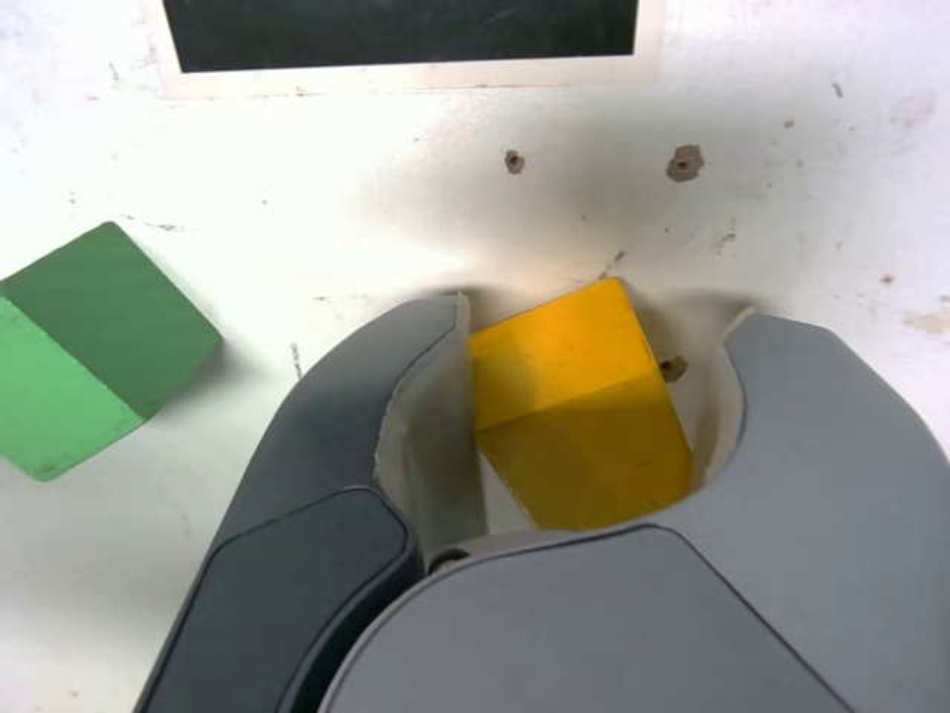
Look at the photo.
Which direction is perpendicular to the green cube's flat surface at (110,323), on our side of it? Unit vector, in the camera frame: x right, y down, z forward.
[0.84, -0.43, -0.33]
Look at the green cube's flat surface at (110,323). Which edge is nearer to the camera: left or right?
left
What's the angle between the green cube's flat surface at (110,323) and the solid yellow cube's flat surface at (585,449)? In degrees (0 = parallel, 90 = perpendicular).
85°
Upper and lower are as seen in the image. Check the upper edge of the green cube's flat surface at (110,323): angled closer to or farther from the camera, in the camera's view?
farther
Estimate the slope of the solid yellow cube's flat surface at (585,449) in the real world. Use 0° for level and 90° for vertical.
8°
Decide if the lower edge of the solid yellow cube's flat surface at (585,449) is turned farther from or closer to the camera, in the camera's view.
farther
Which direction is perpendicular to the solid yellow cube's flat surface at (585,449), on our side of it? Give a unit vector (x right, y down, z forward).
[-0.05, 0.40, -0.92]
